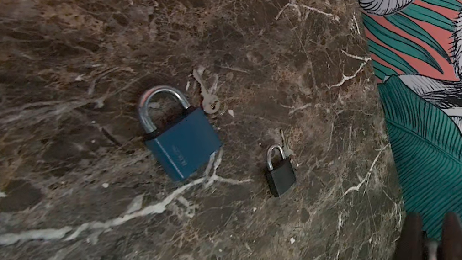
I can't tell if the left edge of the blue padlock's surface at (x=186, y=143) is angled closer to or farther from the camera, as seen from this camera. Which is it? Closer to the camera
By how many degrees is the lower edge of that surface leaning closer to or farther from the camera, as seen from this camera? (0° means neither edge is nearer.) Closer to the camera by 6°
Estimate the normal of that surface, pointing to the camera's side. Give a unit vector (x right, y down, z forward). x=0.63, y=-0.11, z=-0.77
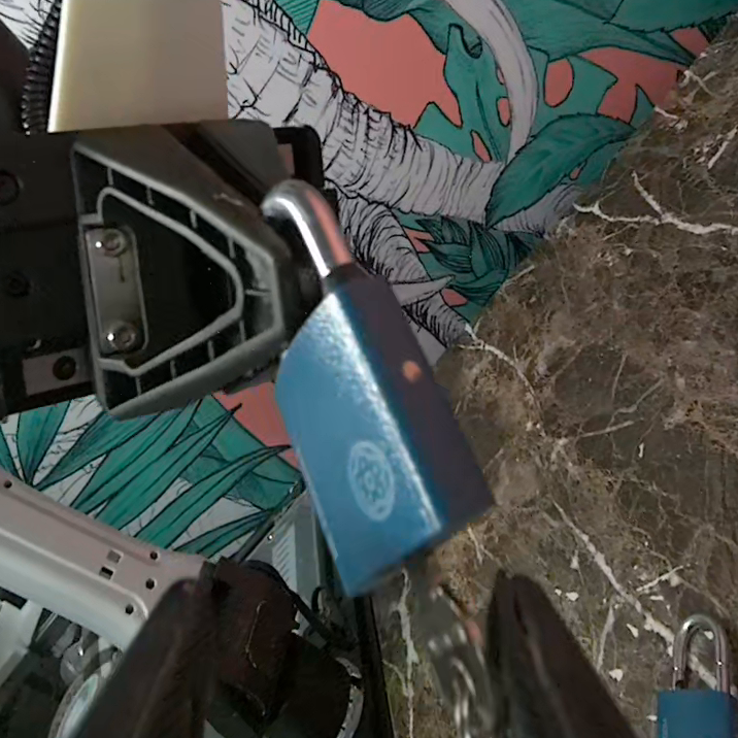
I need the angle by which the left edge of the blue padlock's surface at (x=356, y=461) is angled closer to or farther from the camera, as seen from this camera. Farther from the camera by 48°
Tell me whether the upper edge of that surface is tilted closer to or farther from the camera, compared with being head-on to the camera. Closer to the camera
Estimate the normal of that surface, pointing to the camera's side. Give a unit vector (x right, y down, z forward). x=-0.71, y=0.14, z=-0.69
